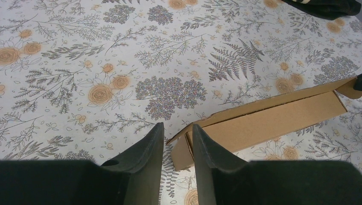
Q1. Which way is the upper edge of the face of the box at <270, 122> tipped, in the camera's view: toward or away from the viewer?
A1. away

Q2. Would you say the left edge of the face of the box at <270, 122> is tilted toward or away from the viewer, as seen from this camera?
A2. toward

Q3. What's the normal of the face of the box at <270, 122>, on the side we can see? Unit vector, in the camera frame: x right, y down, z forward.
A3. (0.18, -0.31, -0.93)

